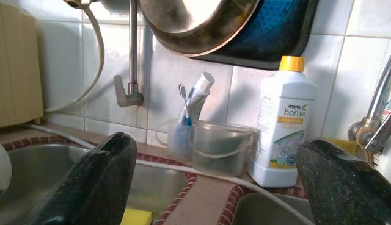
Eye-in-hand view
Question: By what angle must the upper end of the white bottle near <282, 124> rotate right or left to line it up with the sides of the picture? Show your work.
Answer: Ends: upper <296, 56>; lower <269, 188>
Result: Turn it left by 12 degrees

